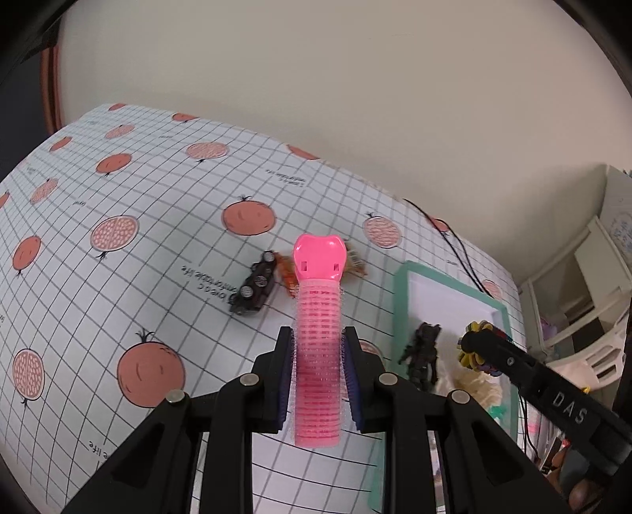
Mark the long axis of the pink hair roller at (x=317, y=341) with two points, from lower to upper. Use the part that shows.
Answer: (x=314, y=448) and (x=319, y=233)
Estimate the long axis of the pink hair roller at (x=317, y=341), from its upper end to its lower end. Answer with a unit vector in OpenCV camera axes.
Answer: (-0.02, 0.93, -0.37)
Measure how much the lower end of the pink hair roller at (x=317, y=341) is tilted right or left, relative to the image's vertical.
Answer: 1 degree left
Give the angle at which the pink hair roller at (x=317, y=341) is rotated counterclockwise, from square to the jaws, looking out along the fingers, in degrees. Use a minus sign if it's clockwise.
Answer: -1
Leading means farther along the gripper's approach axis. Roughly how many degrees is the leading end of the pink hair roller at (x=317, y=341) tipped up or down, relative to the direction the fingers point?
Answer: 56 degrees up
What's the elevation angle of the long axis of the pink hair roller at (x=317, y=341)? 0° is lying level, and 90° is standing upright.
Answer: 15 degrees
